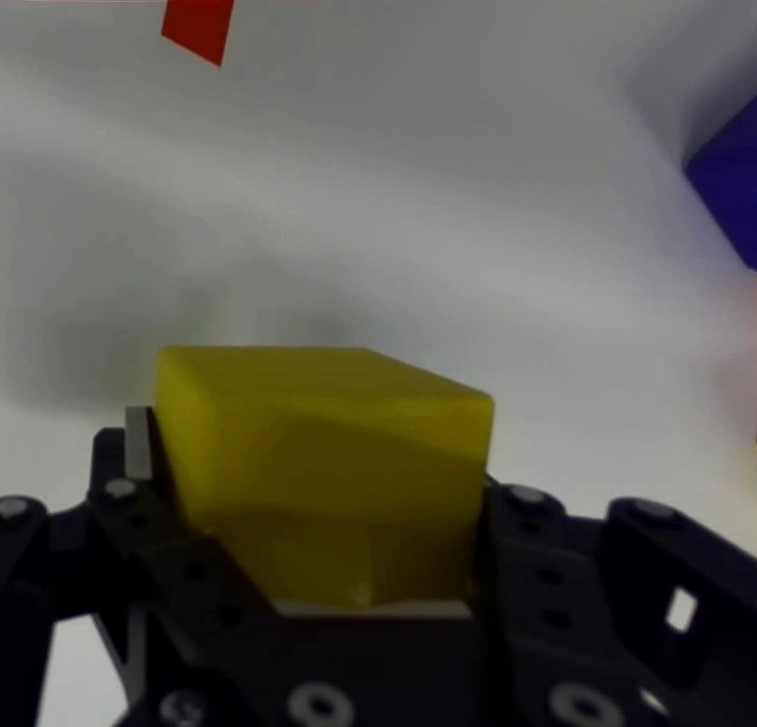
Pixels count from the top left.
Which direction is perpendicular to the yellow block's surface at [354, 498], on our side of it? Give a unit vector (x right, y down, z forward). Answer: (0.36, 0.19, -0.91)
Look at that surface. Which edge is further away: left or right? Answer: right
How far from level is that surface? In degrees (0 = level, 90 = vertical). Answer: 7 degrees
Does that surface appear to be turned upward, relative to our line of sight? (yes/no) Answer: no
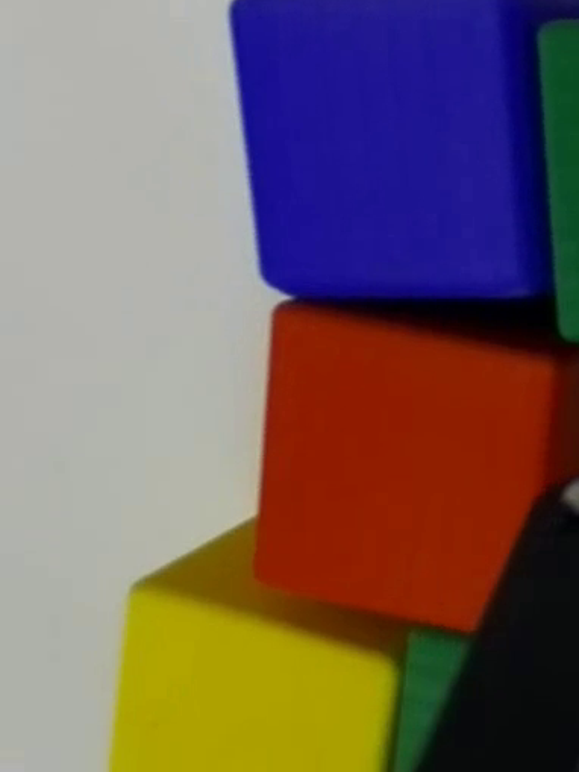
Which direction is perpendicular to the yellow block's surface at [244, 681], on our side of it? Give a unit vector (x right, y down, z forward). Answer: (-0.60, 0.26, -0.75)
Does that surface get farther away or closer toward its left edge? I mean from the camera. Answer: farther away
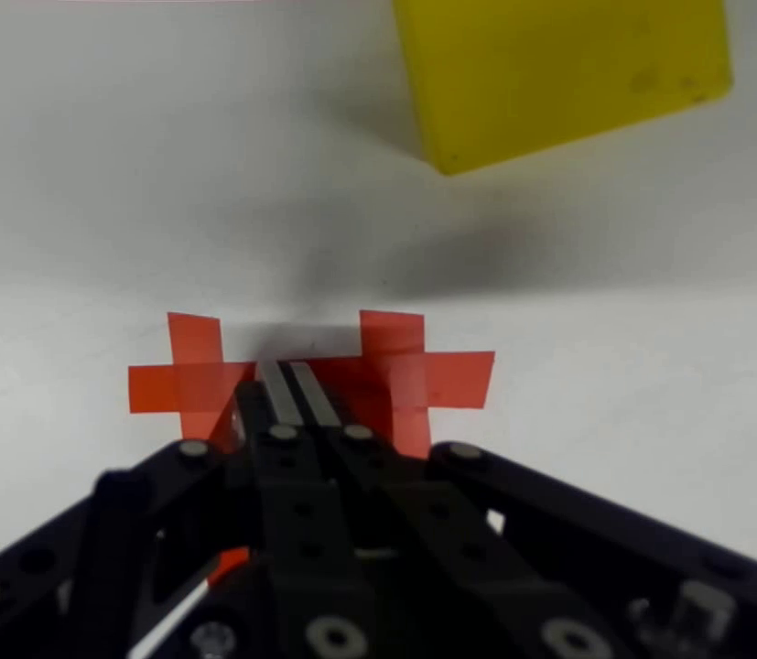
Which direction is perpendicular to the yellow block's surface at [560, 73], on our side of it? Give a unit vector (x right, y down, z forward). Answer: (-0.02, 0.31, -0.95)
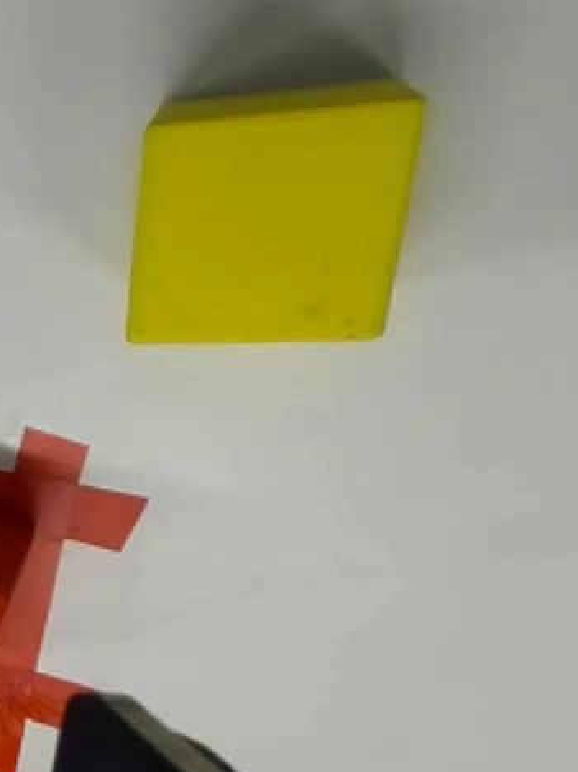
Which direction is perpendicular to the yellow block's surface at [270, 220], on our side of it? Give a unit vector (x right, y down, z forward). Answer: (0.02, 0.28, -0.96)
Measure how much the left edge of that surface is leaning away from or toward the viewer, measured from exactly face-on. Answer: 0 degrees
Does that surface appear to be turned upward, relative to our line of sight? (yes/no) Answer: no
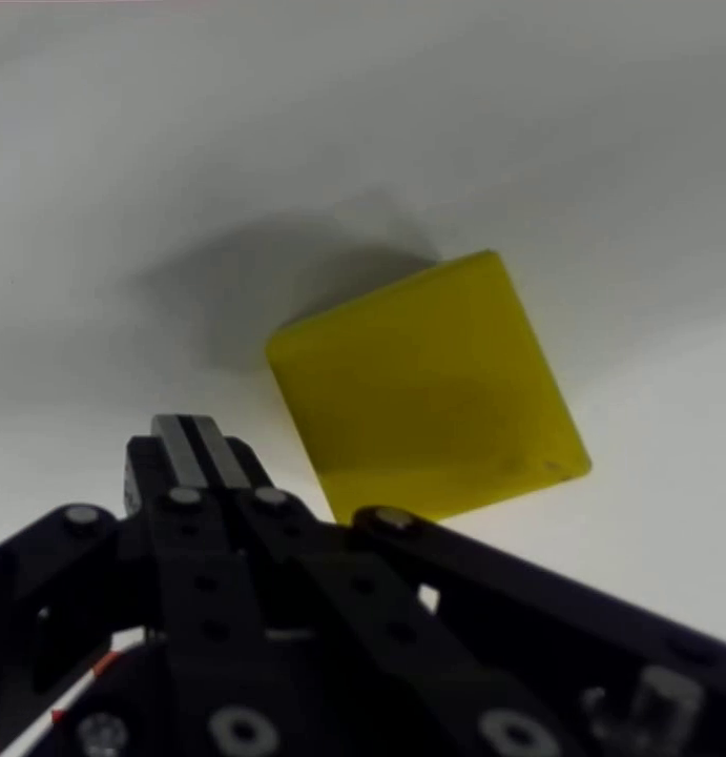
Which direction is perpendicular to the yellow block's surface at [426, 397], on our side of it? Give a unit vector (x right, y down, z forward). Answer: (0.08, 0.10, -0.99)
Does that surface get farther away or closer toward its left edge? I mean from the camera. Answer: closer
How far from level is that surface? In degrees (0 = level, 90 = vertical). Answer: 1 degree
